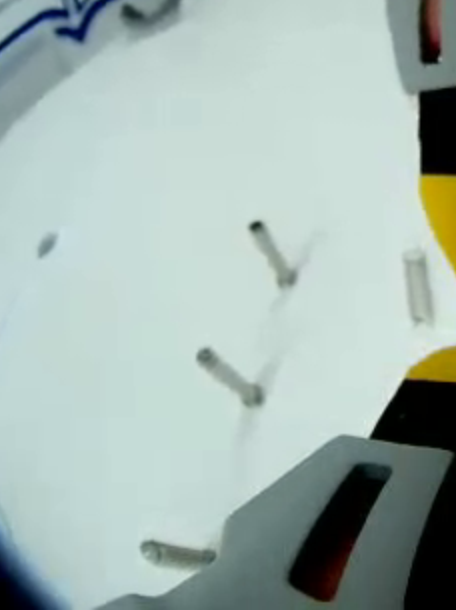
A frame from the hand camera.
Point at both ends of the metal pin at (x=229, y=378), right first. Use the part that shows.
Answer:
(x=261, y=402) and (x=198, y=351)
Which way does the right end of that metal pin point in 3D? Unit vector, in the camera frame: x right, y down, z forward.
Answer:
(0.47, 0.52, 0.71)
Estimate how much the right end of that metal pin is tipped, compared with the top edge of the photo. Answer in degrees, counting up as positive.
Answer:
-39
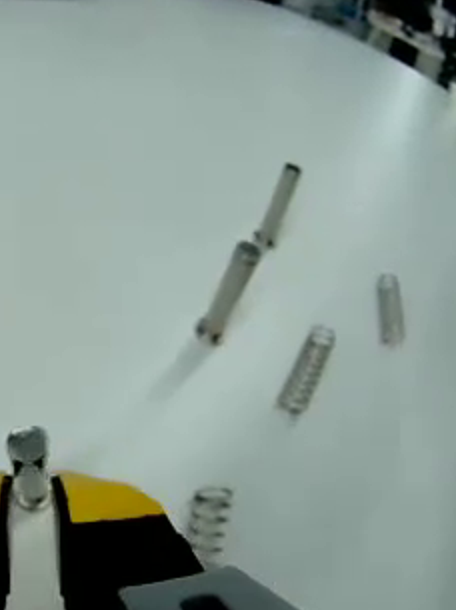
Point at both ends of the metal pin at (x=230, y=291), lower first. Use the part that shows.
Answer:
(x=205, y=338) and (x=252, y=242)
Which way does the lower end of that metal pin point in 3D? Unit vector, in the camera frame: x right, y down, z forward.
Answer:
(-0.34, 0.63, 0.69)
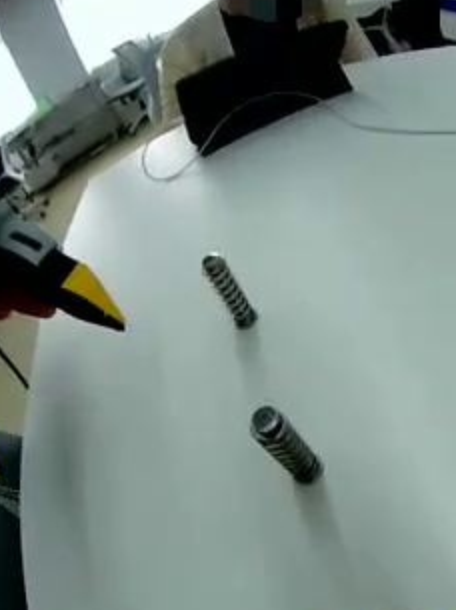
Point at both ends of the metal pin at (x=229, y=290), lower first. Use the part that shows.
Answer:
(x=251, y=326) and (x=208, y=255)
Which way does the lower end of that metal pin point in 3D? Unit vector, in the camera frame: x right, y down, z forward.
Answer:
(0.44, 0.65, 0.62)
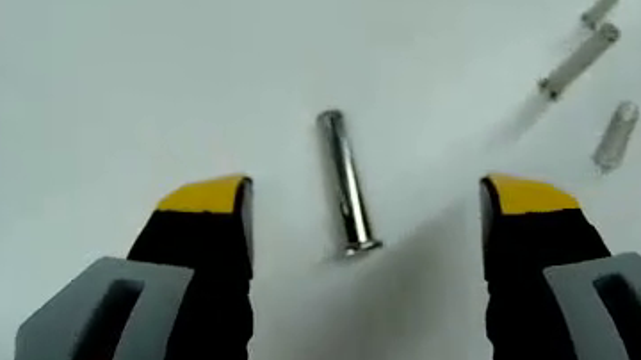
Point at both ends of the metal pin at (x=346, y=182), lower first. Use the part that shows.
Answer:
(x=364, y=253) and (x=331, y=110)
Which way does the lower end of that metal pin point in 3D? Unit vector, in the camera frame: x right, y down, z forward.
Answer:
(0.18, 0.96, -0.23)
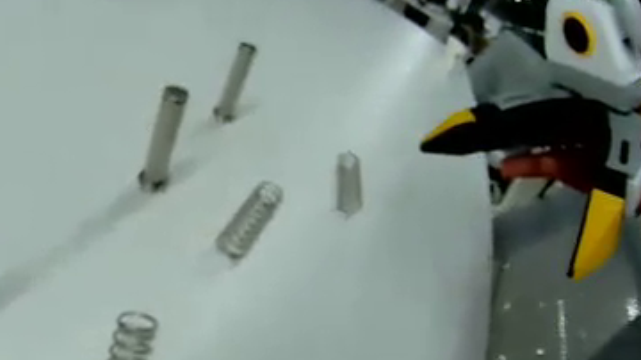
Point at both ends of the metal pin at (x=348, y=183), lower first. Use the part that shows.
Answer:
(x=349, y=214) and (x=347, y=152)
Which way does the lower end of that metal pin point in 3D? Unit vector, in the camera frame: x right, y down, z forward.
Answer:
(-0.04, 0.68, -0.73)
